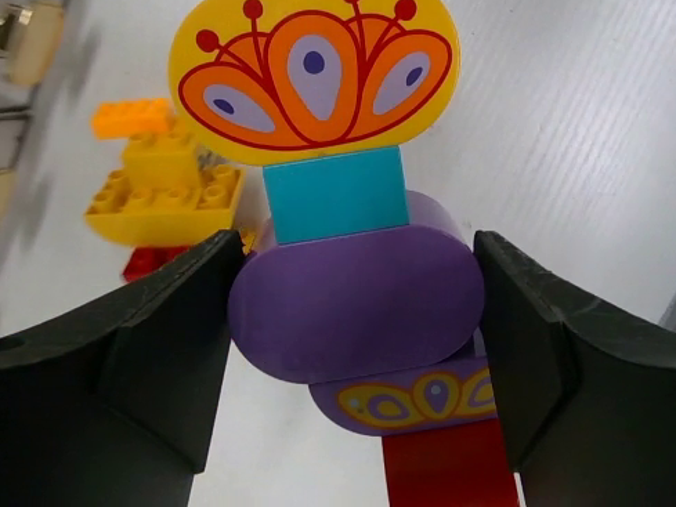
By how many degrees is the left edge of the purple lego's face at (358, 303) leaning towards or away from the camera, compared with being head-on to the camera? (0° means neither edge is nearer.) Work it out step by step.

Normal (right, down, forward): [-0.04, 0.34, -0.94]
Result: 0°

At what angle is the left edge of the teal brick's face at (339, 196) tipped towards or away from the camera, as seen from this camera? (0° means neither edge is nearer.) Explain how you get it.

Normal (right, down, forward): [-0.04, 0.36, -0.93]
Result: 2° away

